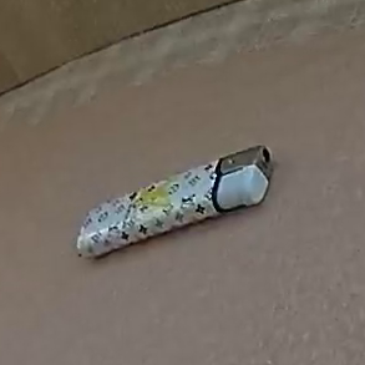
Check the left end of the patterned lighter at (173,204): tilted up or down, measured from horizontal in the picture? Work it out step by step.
Ends: left (74,244); right (274,170)
Result: Down.
